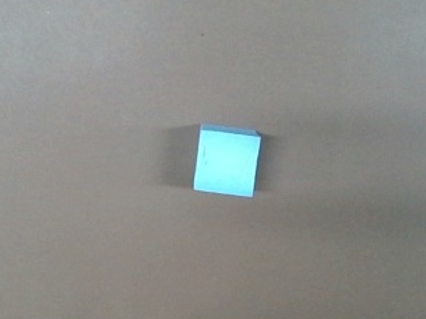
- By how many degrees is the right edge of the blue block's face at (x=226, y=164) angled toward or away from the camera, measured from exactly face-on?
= away by 1 degree
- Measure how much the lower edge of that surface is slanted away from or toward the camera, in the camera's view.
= away by 6 degrees
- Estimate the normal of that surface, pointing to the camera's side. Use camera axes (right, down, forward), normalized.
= (0.00, 0.10, -1.00)
